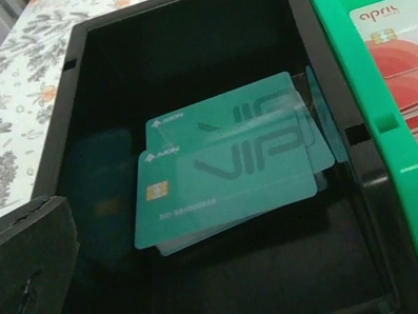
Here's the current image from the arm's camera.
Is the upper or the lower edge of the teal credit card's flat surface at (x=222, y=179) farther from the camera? the upper edge
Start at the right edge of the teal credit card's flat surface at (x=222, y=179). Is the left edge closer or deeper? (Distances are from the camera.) deeper
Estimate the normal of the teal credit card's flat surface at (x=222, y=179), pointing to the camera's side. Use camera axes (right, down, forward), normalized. (-0.36, -0.53, -0.77)
